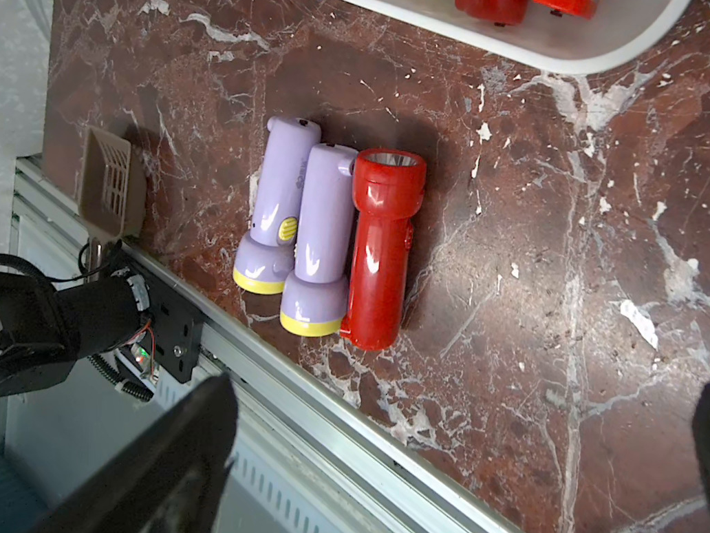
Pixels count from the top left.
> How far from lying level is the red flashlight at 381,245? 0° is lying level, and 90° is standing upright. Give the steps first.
Ends: upper 389,149; lower 372,350
Axis, lower to upper (right, down, forward): x=0.05, y=-0.87, z=-0.48
Up: x=-0.65, y=0.25, z=-0.72
Result: 6°
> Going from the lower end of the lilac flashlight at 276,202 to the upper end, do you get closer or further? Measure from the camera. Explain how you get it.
Ends: upper 292,116; lower 259,293
Axis, lower to upper (right, down, forward): x=0.18, y=-0.91, z=-0.38
Result: closer
